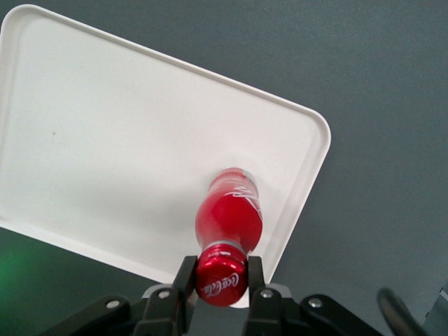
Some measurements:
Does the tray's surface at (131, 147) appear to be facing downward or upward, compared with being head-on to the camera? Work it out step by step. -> Normal (right, down, forward): (-0.08, 0.20, -0.98)
Result: Down.
